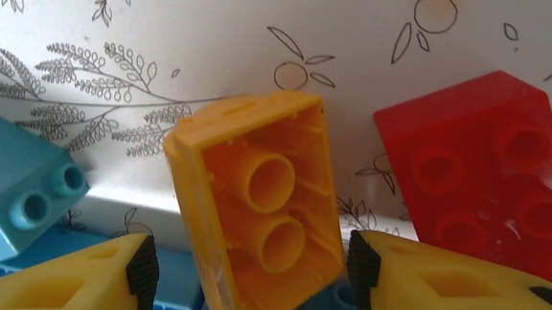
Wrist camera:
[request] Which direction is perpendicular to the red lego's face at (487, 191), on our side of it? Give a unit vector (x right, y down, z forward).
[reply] x=-0.20, y=0.42, z=-0.89
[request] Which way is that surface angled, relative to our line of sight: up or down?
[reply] Down
